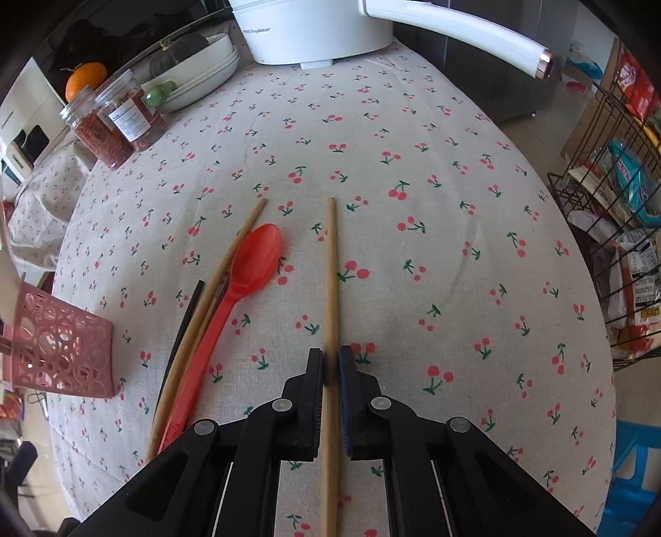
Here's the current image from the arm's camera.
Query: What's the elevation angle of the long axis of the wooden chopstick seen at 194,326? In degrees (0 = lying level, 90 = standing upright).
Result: 4°.
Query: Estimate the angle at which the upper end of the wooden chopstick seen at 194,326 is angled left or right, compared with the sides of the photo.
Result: 23° right.
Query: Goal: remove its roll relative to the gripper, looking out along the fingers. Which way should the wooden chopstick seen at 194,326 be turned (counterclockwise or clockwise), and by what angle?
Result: Turn it 24° counterclockwise.
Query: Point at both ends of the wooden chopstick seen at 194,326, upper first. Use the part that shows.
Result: 264,197 and 149,462
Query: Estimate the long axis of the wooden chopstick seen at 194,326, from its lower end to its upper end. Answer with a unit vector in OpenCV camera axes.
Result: [0.35, -0.85, 0.39]
